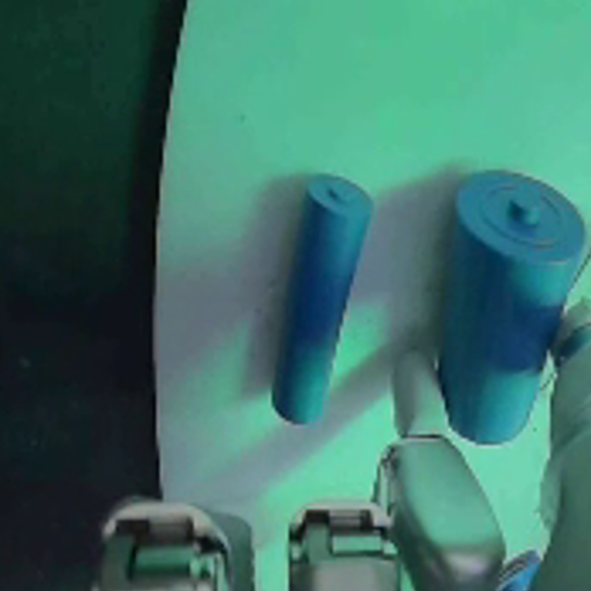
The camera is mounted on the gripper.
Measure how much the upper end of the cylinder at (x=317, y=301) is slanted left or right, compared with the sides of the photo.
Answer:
Right by 12°.
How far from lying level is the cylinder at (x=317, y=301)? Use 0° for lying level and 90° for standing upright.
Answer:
0°.
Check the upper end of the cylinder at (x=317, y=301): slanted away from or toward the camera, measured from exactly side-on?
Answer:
Toward.
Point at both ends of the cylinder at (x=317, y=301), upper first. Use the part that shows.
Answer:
(x=346, y=181) and (x=294, y=422)
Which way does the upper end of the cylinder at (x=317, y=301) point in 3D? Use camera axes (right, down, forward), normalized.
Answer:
(0.18, -0.82, -0.54)
